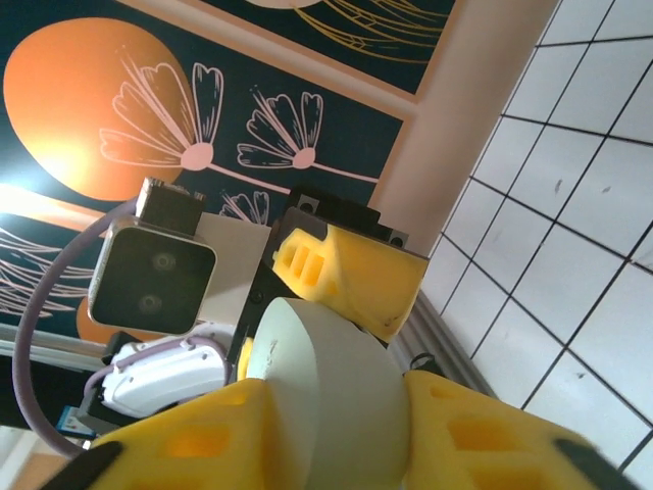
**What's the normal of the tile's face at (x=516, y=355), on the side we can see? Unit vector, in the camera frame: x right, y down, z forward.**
(-0.92, -0.28, -0.27)

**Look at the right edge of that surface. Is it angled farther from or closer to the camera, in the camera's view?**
Closer

